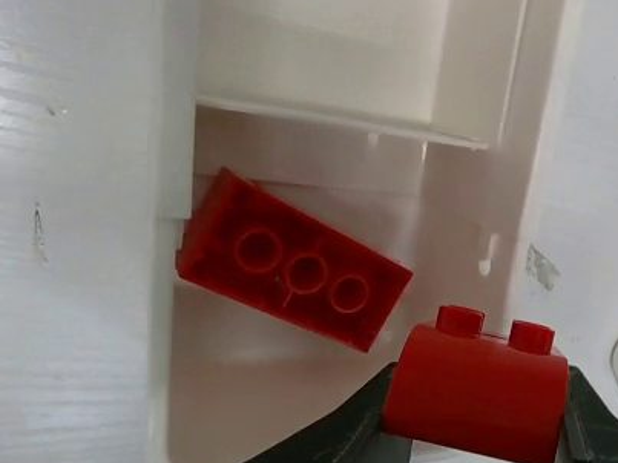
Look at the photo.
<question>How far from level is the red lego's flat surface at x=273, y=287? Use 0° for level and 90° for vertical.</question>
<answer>8 deg</answer>
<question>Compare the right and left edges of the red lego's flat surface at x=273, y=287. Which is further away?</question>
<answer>right</answer>
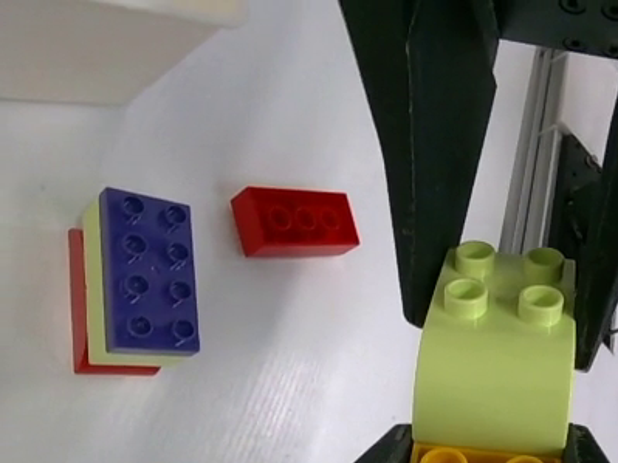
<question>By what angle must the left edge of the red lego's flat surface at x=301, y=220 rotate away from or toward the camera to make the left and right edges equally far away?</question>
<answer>turn it 34 deg away from the camera</answer>
